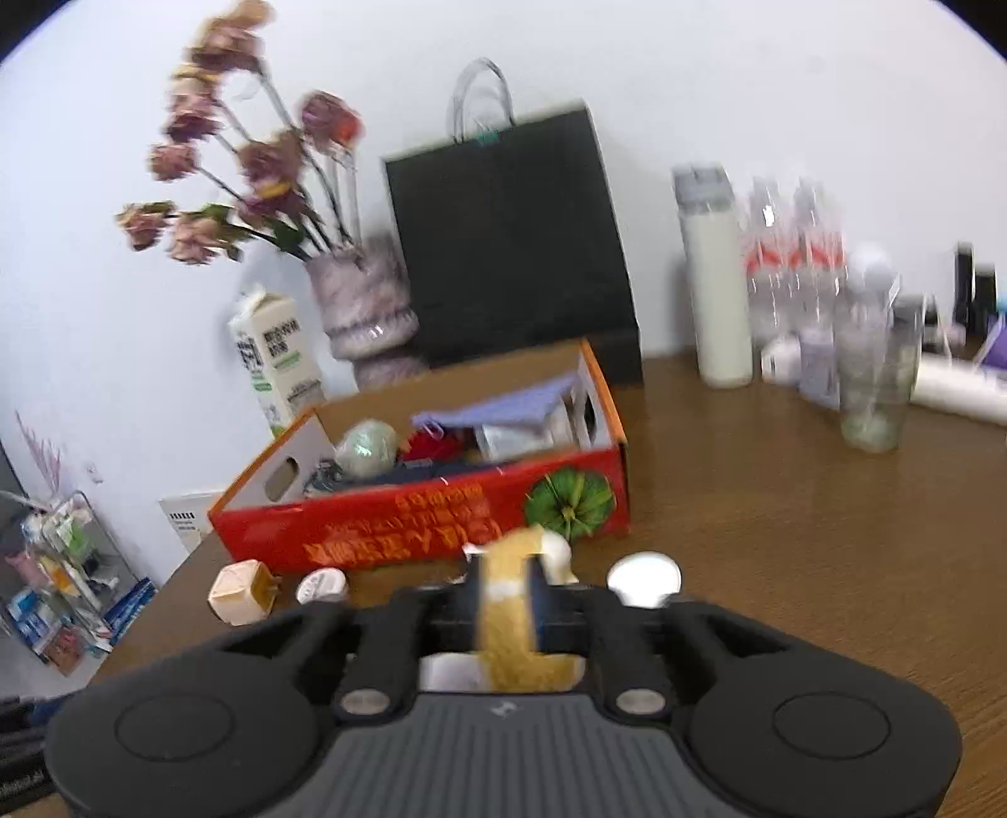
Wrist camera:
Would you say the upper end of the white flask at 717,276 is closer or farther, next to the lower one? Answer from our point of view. Closer.
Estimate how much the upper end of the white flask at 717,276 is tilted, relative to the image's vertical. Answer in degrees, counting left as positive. 7
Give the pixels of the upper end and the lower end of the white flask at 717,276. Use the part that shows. 699,166 and 726,387
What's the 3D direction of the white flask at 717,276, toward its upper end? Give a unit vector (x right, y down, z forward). [-0.23, -0.90, -0.36]
